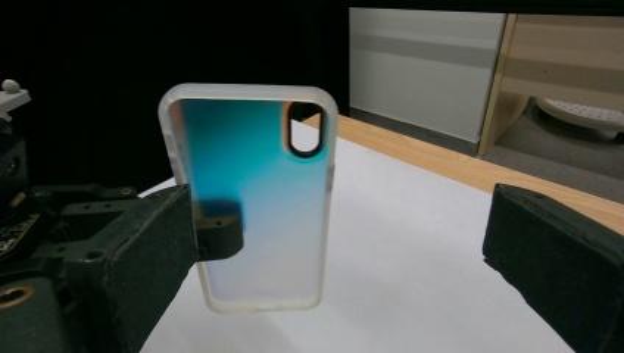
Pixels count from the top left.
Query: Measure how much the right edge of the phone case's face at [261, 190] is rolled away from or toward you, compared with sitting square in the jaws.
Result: away by 1 degree
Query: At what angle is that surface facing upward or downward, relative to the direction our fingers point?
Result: down by 16 degrees
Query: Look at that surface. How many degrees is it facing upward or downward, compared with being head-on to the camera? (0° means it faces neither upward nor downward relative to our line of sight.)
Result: down by 36 degrees
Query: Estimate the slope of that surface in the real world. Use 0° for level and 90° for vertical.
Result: 88 degrees
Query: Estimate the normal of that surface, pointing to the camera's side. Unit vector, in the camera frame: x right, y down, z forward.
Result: (0.03, 0.55, -0.84)
